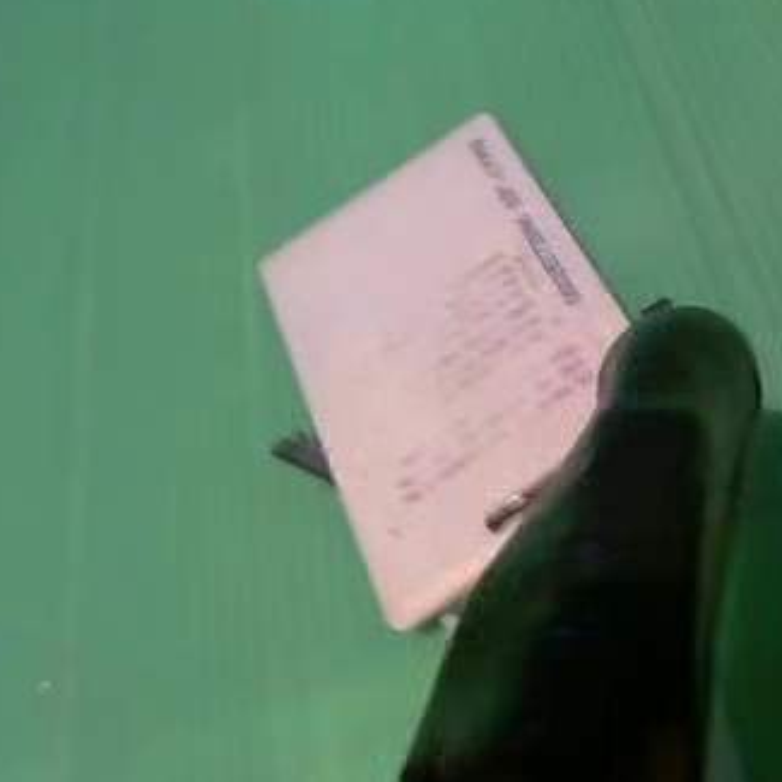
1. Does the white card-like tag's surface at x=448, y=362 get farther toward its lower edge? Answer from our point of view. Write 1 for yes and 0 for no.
0
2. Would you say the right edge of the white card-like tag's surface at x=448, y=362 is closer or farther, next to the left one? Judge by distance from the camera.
Closer.
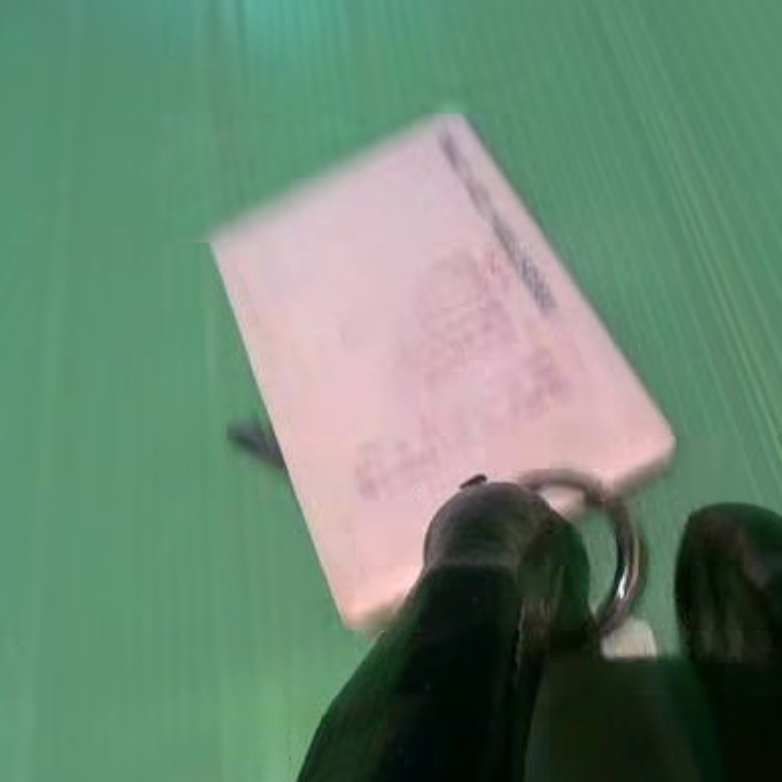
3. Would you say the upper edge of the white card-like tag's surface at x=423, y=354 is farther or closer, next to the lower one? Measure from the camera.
Farther.
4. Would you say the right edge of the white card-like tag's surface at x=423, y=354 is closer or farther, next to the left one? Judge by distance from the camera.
Closer.
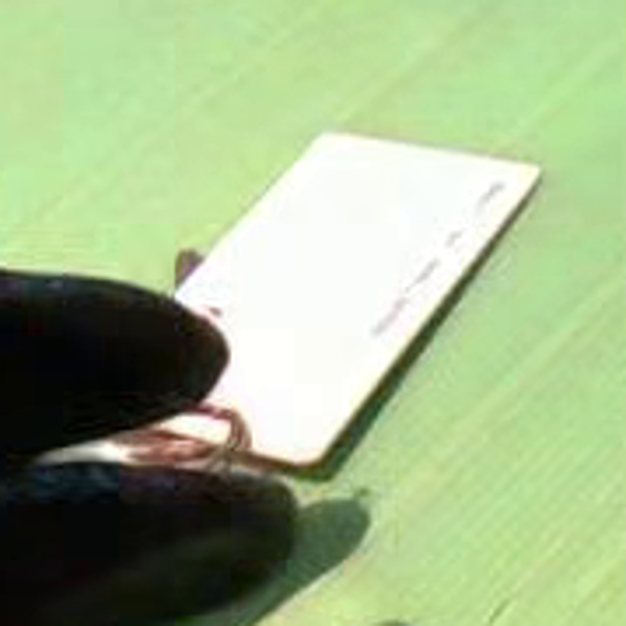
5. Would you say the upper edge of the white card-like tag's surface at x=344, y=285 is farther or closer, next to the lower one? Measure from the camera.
Farther.
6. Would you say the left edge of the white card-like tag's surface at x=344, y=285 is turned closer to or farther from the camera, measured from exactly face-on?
Farther from the camera.
